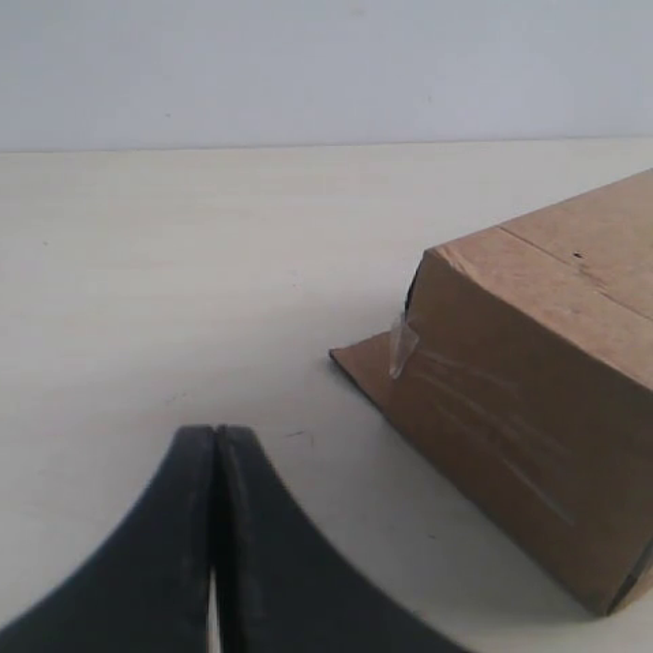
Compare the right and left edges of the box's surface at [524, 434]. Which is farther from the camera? Left
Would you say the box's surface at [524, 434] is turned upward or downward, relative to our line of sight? Down
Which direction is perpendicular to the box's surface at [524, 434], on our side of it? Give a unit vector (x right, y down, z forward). x=-0.78, y=0.26, z=-0.56
